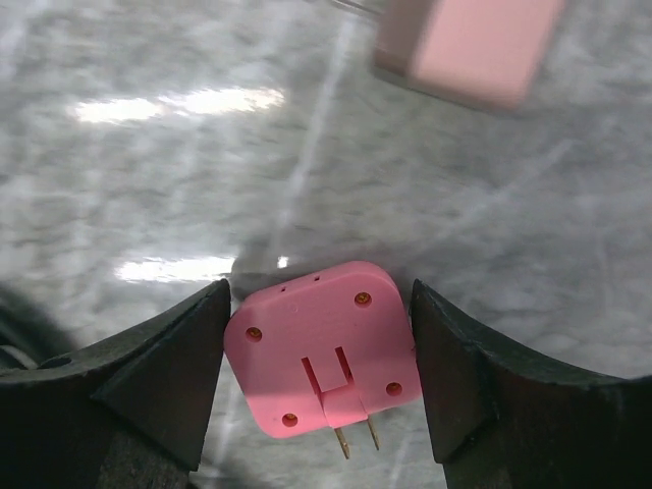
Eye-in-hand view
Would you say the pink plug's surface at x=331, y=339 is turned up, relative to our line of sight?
No
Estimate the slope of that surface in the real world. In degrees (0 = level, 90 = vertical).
2°
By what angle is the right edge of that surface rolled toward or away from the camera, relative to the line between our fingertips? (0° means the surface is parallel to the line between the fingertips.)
Toward the camera by 1°
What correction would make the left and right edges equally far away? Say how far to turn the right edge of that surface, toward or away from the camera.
Turn it away from the camera by 3°
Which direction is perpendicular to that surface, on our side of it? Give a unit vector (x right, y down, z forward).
x=-0.05, y=0.28, z=-0.96
